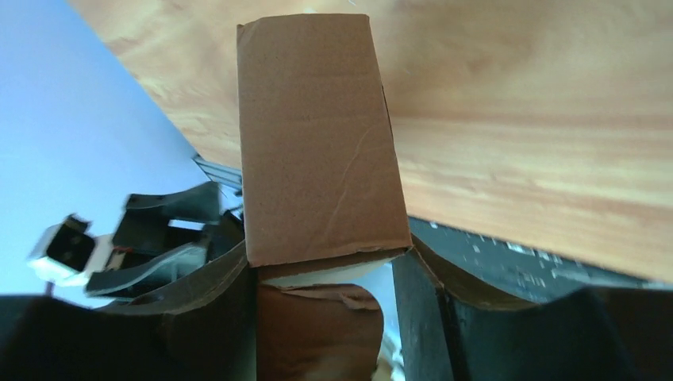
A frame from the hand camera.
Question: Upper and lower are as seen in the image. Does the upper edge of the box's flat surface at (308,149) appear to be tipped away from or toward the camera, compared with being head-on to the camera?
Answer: away from the camera

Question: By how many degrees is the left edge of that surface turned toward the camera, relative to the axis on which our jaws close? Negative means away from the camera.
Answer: 5

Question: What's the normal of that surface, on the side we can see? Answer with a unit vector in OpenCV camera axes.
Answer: x=0.07, y=-0.29, z=-0.95

